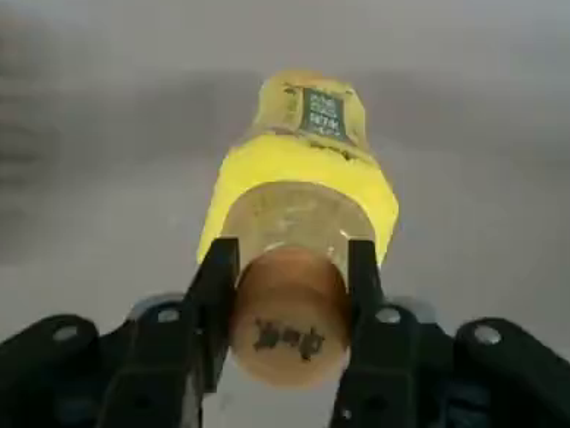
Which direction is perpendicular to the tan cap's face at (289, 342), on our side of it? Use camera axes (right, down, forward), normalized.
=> x=-0.08, y=0.30, z=-0.95
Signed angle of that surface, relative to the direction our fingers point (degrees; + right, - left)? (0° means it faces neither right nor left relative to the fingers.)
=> 0
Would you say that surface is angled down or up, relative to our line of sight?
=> down
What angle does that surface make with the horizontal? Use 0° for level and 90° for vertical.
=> 7 degrees
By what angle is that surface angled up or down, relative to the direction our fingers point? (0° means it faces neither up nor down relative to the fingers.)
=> 3 degrees up
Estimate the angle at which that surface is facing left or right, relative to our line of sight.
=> 4 degrees left
